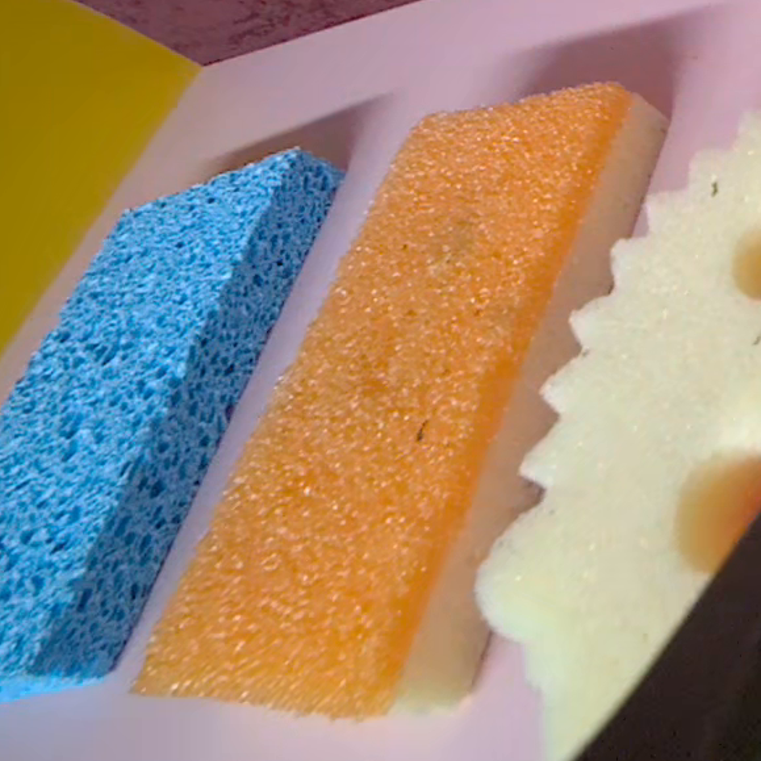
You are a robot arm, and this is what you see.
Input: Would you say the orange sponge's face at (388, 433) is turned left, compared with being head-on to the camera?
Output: yes
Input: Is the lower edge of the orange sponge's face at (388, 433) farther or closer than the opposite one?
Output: closer
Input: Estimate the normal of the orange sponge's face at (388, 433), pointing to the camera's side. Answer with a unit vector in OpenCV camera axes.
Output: [-0.77, -0.36, -0.54]
